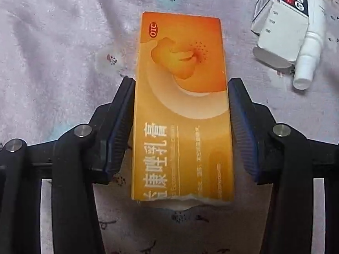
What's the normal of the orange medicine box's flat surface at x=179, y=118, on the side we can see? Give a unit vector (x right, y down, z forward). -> [0.06, -0.24, -0.97]
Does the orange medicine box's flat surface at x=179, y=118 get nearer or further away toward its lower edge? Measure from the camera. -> nearer
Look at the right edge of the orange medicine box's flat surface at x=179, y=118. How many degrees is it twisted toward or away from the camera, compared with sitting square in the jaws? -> 6 deg away
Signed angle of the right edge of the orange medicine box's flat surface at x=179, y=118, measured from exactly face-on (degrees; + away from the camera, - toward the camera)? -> 6
